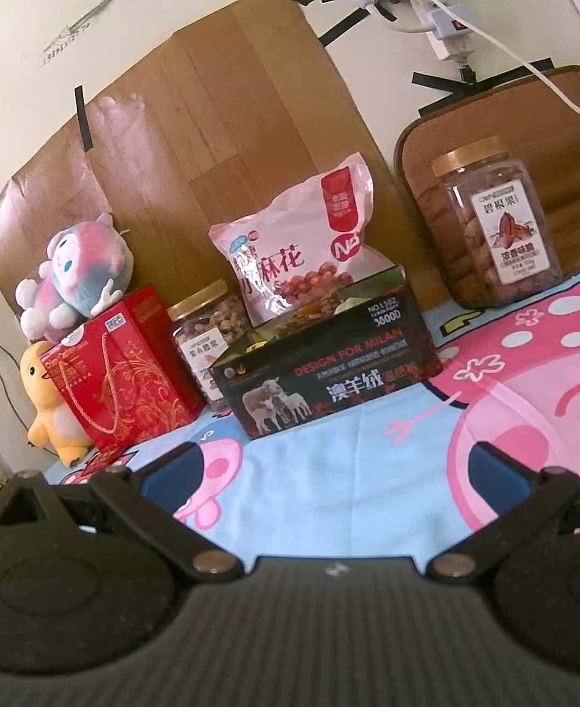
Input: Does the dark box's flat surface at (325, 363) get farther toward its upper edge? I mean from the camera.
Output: no
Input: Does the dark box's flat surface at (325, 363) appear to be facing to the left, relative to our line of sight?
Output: yes
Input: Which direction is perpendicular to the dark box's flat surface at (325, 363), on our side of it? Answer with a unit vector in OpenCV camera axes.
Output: (-0.23, 0.36, -0.90)
